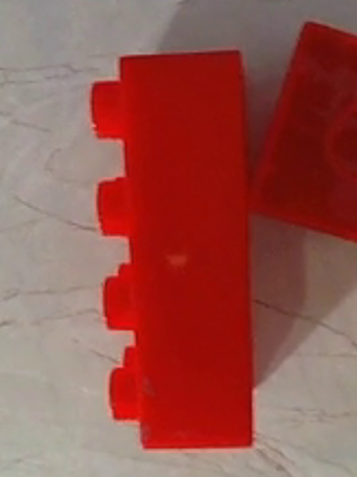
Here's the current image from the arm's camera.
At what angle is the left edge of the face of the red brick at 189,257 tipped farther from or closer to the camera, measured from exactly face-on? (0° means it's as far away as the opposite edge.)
farther by 4°
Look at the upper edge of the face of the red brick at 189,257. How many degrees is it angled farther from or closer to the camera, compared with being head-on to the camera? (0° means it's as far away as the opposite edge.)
closer by 8°
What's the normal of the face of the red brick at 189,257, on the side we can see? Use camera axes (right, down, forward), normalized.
[-0.08, 0.11, -0.99]
